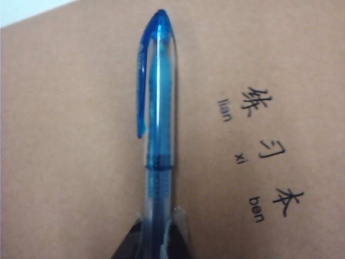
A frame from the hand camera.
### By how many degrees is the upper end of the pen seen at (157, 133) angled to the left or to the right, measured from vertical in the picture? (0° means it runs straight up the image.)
0 degrees

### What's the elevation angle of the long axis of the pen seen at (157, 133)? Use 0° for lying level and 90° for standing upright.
1 degree

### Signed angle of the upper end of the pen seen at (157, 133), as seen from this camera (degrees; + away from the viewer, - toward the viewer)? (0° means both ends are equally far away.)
6

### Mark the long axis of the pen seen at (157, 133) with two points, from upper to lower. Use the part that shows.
(156, 9) and (158, 258)

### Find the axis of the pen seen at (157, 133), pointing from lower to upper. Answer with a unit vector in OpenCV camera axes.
(-0.01, -1.00, 0.09)

